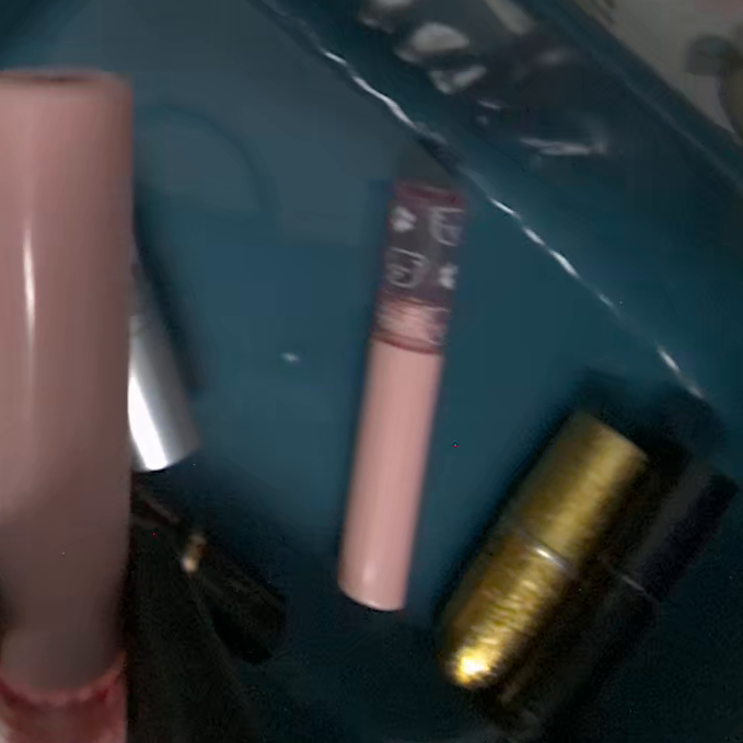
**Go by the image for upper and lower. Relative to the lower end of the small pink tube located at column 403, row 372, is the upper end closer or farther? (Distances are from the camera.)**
closer

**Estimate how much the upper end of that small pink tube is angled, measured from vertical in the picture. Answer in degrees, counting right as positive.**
9

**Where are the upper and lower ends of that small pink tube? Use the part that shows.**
column 435, row 157 and column 367, row 607

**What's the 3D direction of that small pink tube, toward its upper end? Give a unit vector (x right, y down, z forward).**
(0.19, -0.96, -0.21)

